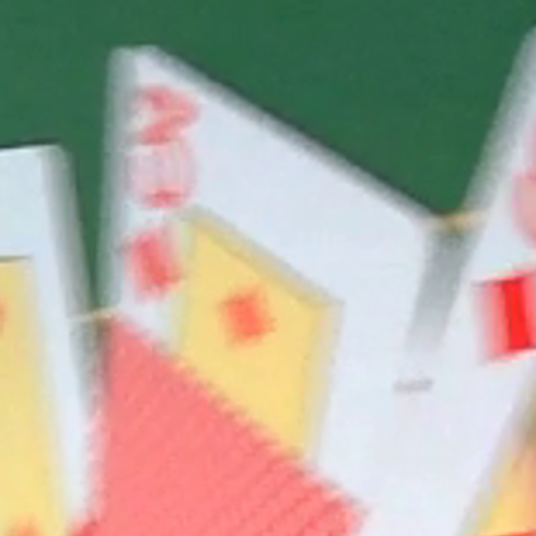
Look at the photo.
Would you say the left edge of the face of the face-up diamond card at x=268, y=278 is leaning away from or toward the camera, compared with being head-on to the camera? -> Away from the camera.
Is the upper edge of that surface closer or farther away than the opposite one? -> Closer.
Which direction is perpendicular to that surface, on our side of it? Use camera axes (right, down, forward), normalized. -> [-0.82, 0.09, -0.57]
